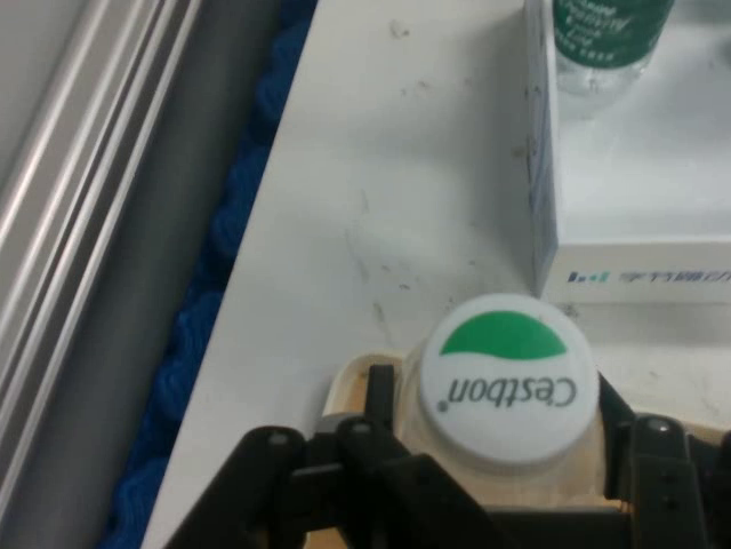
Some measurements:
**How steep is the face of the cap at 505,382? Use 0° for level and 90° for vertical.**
16 deg

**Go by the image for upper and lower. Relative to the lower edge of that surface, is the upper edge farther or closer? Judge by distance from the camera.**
farther

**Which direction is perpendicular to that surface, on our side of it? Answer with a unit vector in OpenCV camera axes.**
x=-0.13, y=-0.60, z=-0.79

